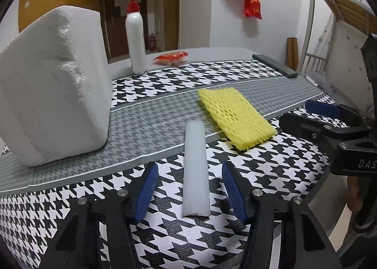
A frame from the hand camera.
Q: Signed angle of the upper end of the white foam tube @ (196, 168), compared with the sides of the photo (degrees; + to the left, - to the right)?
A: 1
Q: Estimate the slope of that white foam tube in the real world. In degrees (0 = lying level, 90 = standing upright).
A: 1 deg.
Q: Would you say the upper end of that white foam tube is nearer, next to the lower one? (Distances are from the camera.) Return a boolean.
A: False
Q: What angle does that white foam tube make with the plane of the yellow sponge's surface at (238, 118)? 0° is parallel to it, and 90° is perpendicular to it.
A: 0 deg.
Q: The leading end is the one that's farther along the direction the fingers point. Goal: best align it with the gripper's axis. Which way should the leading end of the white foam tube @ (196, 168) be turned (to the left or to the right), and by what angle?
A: 0 deg.
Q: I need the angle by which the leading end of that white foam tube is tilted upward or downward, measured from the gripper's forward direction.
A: 30 deg up.
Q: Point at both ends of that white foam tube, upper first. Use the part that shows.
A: (194, 120) and (197, 217)
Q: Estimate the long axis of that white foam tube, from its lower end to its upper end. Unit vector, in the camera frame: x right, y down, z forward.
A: (0.01, -0.75, 0.66)
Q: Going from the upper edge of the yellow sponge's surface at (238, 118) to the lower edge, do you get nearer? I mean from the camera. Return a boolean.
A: True
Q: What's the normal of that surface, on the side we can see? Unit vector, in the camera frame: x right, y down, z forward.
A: (0.06, -0.66, -0.75)
